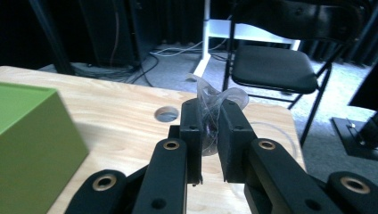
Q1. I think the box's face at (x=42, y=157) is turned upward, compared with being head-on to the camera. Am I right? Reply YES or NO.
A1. NO

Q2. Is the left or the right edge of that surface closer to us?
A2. The left edge

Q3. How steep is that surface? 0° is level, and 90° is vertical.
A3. 90 deg

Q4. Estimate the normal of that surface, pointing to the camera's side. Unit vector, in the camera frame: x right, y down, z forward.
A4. [0.98, 0.11, -0.14]

